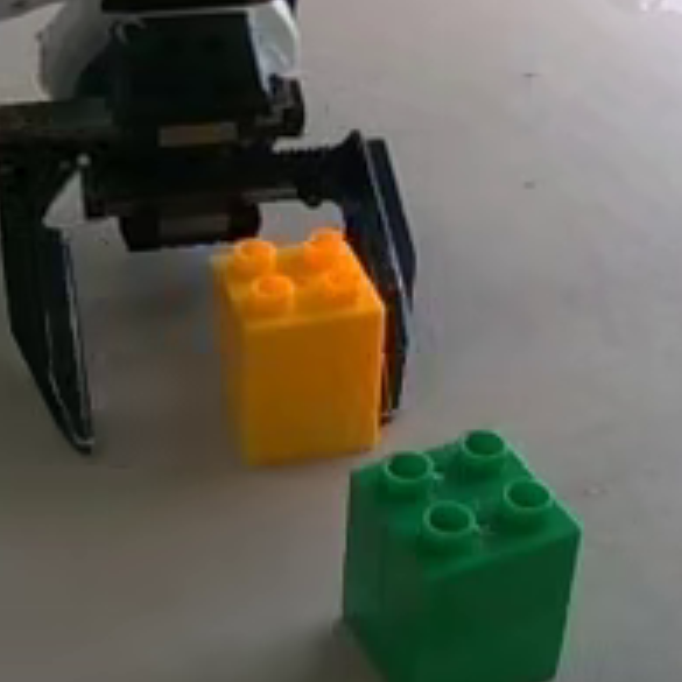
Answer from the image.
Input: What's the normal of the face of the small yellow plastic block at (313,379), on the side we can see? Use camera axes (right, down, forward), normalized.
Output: x=0.27, y=0.54, z=-0.80
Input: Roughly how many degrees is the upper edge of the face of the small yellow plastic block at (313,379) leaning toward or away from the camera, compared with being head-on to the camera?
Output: Toward the camera by 36 degrees.
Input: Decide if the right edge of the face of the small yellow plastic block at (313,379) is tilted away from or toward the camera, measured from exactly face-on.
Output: Away from the camera.
